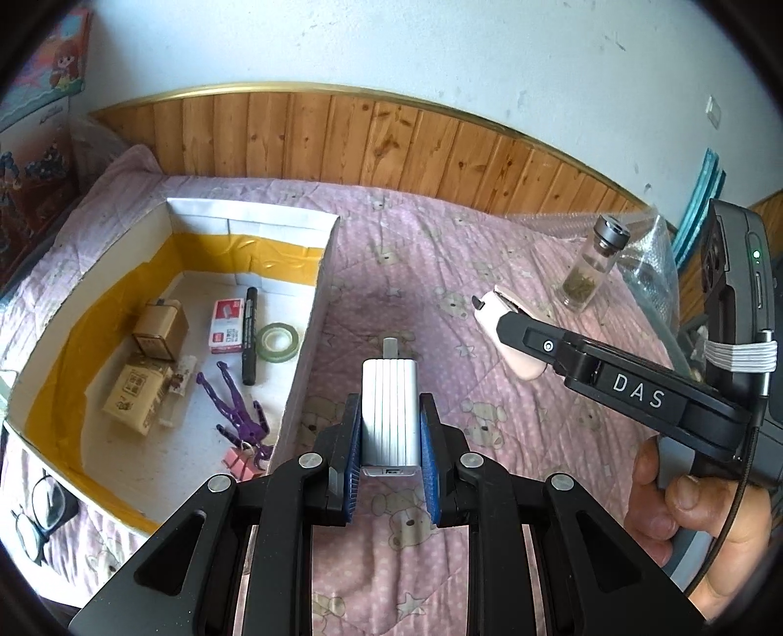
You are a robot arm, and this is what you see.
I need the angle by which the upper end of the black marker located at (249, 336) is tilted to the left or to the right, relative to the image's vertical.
right by 2 degrees
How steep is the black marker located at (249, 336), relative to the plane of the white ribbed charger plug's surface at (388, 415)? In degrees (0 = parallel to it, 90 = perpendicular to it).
6 degrees
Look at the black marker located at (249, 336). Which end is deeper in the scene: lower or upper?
upper
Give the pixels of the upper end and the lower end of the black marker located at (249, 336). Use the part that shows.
(252, 286) and (248, 385)
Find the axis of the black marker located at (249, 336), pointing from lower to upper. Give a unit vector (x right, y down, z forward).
x=-0.26, y=-0.74, z=0.62
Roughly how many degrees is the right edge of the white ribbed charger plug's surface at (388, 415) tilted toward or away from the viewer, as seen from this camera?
away by 3 degrees
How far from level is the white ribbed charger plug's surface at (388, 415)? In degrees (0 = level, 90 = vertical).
13 degrees
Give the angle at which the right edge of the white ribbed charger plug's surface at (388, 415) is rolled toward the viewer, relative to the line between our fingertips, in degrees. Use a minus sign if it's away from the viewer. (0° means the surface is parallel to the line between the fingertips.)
-2
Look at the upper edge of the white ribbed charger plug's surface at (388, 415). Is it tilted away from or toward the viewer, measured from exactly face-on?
away
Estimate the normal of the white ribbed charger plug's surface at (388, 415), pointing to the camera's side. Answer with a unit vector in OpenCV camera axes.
x=0.06, y=-0.57, z=-0.82
